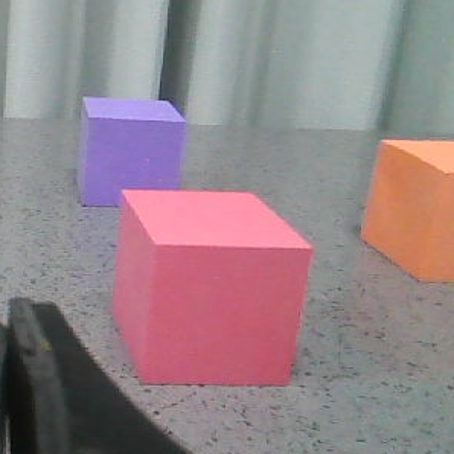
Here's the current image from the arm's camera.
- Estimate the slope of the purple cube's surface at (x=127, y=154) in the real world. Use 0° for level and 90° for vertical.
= 89°.
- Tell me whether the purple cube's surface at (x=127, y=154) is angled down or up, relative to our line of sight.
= Down.
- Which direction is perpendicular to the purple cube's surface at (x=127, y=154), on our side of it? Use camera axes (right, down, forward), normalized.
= x=0.24, y=0.39, z=-0.89
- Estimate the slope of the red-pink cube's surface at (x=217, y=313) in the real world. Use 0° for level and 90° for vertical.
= 90°.
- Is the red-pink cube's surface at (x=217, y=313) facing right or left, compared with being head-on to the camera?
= Right.
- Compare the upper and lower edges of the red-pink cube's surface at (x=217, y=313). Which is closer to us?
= The upper edge.
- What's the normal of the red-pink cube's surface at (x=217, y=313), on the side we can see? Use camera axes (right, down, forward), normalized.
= x=0.29, y=0.38, z=-0.88
